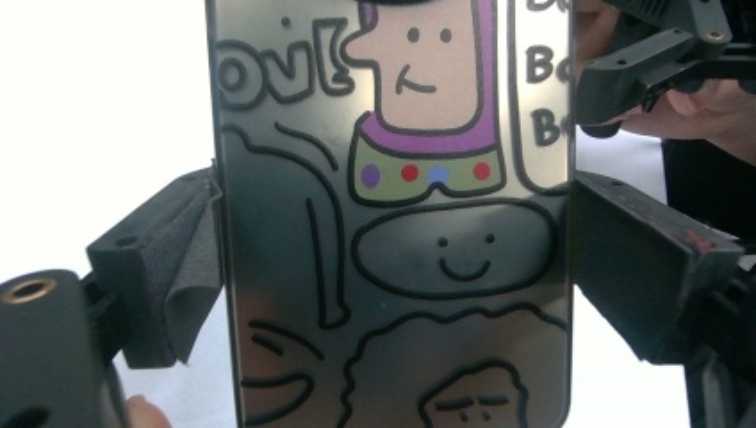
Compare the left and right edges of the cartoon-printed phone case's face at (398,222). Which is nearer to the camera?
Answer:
The left edge
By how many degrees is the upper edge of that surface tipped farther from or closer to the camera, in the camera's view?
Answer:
Closer to the camera by 6°
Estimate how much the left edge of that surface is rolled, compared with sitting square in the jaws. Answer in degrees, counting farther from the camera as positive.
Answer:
-7
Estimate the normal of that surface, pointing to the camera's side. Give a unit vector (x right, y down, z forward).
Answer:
[0.12, 0.08, -0.99]
